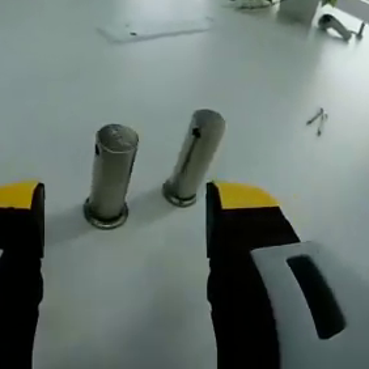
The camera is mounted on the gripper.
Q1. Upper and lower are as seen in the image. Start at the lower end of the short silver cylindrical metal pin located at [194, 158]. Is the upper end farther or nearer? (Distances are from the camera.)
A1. Nearer

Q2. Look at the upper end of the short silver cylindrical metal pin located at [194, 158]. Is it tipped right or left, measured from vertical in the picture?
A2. Right

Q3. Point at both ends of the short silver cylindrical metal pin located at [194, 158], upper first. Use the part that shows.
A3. [212, 110] and [174, 205]

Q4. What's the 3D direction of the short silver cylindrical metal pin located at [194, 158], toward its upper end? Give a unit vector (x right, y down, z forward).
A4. (0.26, -0.64, -0.73)

